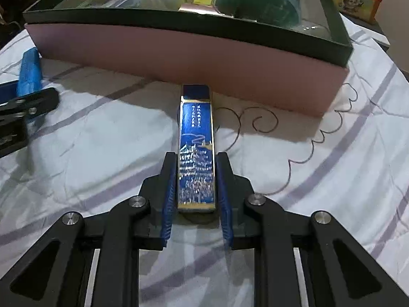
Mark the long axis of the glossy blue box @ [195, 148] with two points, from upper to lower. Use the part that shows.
[195, 84] and [196, 211]
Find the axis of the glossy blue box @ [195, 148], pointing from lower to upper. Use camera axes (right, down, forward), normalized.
(-0.03, -0.91, 0.40)
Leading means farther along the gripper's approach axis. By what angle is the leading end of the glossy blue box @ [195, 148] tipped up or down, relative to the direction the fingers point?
up by 39°
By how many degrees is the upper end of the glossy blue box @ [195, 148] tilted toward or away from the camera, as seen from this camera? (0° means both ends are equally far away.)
away from the camera by 28°
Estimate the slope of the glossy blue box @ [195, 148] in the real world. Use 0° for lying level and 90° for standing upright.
1°
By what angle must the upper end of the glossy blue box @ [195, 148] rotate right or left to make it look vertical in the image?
turn it right by 1°
